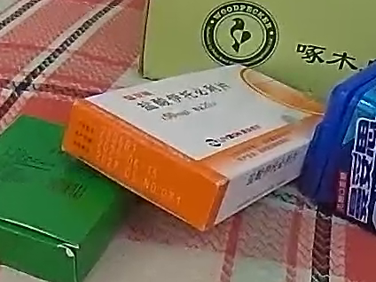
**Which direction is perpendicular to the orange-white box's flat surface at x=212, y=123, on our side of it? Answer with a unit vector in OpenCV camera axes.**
[0.27, -0.87, -0.41]

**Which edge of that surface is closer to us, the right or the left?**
the left edge

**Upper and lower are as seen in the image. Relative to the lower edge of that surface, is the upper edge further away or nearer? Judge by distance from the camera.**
further away

